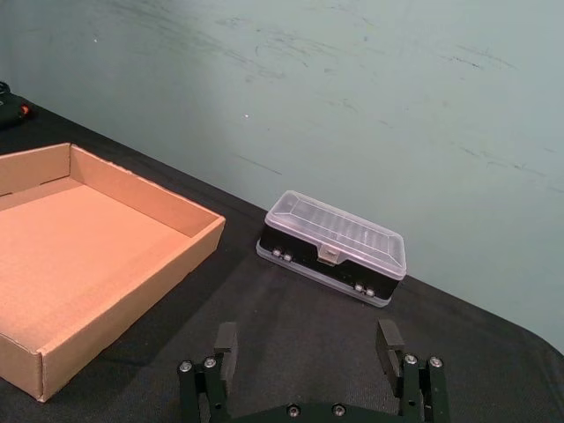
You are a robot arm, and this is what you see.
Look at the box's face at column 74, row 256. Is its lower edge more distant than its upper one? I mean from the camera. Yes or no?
No.

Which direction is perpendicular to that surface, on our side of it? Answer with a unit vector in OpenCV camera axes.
[0.31, -0.84, -0.44]

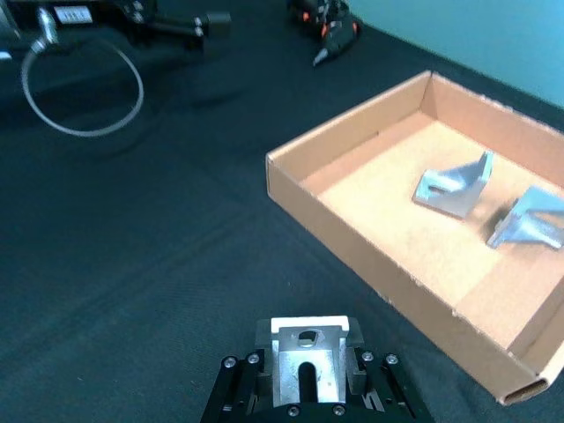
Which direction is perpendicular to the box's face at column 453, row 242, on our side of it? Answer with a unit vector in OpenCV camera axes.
[0.02, -0.65, -0.76]

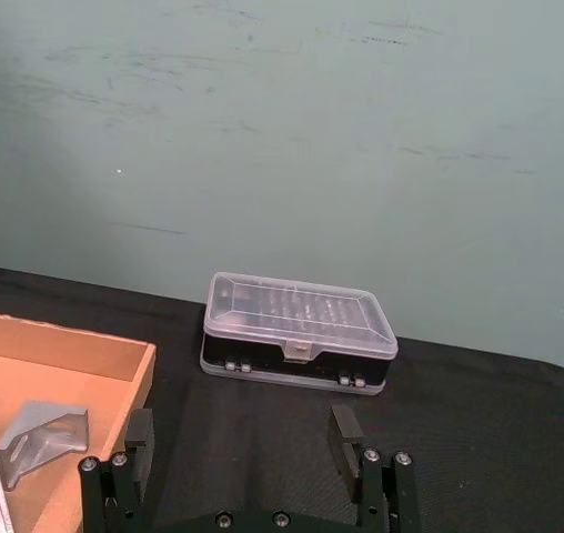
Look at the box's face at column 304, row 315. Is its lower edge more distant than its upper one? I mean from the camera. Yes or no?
No.

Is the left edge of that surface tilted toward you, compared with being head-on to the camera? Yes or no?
Yes.

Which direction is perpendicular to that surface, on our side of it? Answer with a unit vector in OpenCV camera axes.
[0.20, -0.85, -0.48]

